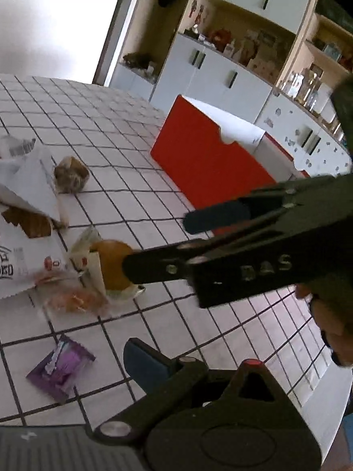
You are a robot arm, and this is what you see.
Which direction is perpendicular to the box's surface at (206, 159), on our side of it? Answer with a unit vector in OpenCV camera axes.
(-0.68, 0.05, -0.73)
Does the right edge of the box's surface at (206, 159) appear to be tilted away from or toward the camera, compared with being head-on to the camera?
Toward
